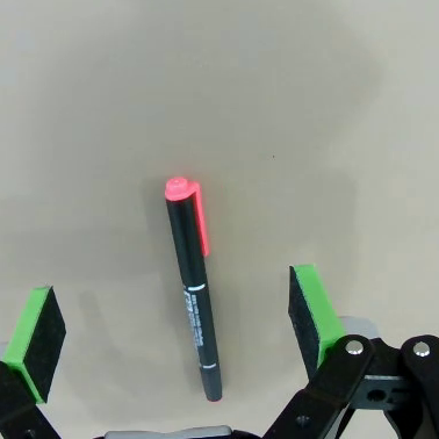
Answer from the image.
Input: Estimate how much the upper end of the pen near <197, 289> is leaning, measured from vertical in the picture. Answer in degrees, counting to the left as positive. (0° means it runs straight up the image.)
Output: 8
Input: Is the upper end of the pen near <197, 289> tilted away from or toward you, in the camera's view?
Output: toward
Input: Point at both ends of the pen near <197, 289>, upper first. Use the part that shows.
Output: <180, 177> and <213, 401>
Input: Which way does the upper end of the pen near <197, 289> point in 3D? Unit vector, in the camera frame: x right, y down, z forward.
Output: [-0.10, -0.86, -0.50]
